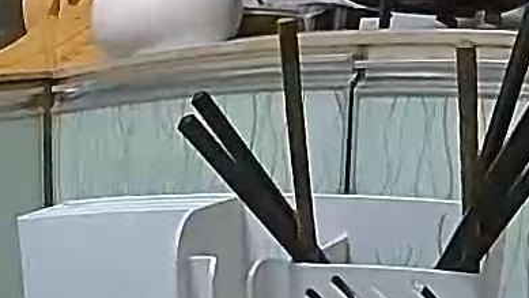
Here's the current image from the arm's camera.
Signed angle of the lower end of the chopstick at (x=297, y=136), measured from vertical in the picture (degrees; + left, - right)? -6
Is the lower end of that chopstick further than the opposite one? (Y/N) Y
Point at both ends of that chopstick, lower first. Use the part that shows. (x=310, y=254) and (x=286, y=19)
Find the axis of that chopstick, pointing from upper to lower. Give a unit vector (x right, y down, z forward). [0.14, 0.92, 0.37]
